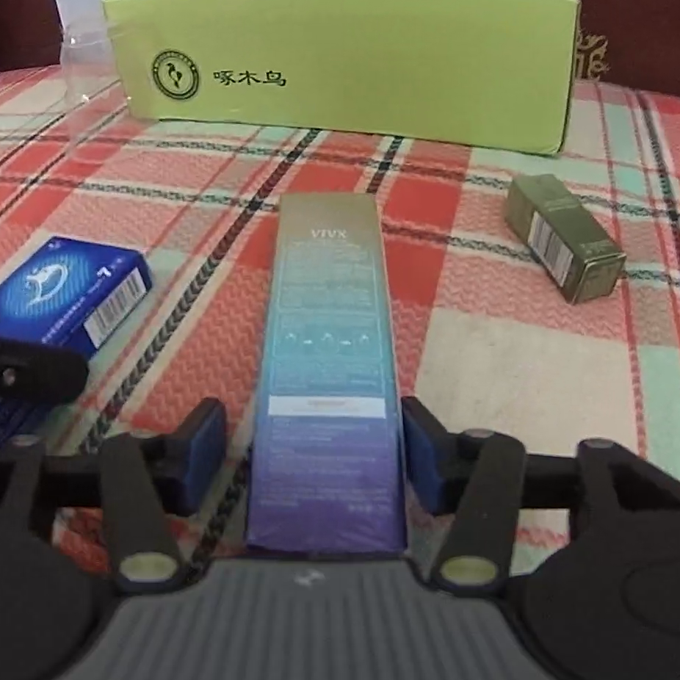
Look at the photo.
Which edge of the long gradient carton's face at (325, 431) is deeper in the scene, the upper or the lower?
upper

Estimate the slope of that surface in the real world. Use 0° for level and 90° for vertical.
2°

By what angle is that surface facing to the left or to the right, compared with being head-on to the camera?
2° left

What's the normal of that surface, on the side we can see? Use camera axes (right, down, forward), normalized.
[-0.01, -0.65, -0.76]

